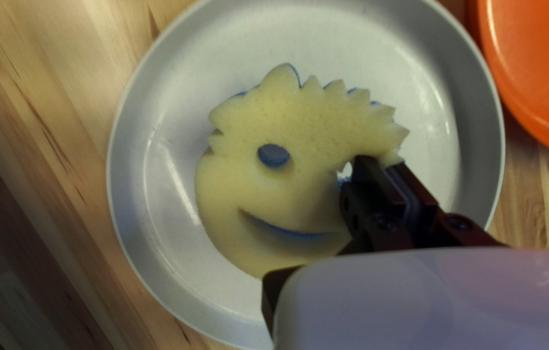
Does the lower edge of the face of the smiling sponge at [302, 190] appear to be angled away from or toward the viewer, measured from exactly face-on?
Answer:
Away.
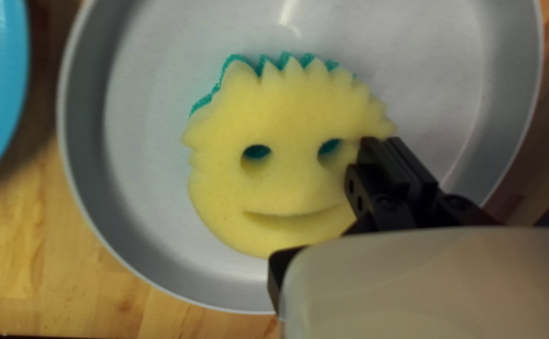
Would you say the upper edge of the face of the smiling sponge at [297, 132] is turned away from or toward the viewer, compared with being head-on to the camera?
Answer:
Toward.
